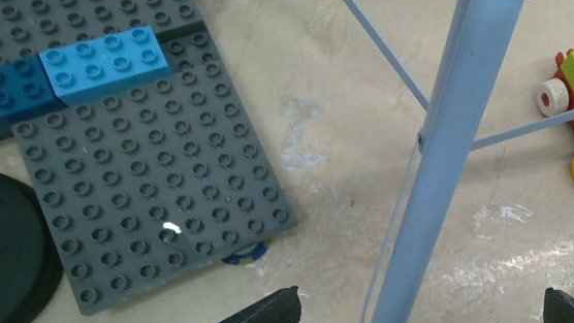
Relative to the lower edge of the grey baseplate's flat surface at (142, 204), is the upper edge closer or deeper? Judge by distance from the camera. Deeper.
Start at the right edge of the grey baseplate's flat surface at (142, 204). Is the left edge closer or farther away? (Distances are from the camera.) Farther away.
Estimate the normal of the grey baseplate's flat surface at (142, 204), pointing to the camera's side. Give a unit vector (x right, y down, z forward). x=-0.15, y=-0.39, z=-0.91
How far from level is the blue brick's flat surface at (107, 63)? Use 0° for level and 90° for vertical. 2°.
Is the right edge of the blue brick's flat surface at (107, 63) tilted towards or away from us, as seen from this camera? Towards.
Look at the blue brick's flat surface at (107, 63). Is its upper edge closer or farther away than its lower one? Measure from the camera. Farther away.
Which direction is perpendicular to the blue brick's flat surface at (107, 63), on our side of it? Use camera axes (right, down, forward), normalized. x=-0.12, y=-0.38, z=-0.92
